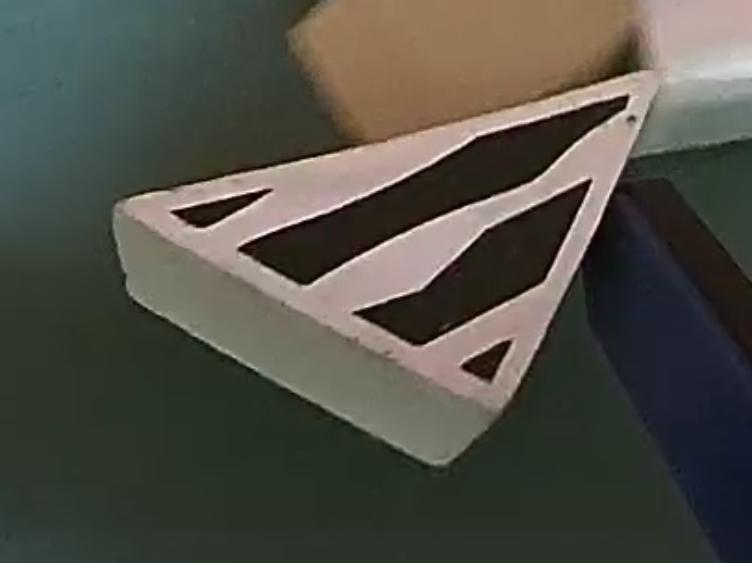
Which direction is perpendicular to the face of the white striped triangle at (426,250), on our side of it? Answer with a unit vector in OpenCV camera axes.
[0.10, -0.63, -0.77]
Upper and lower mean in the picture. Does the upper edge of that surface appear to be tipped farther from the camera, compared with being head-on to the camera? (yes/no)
yes
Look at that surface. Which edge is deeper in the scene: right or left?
the right edge
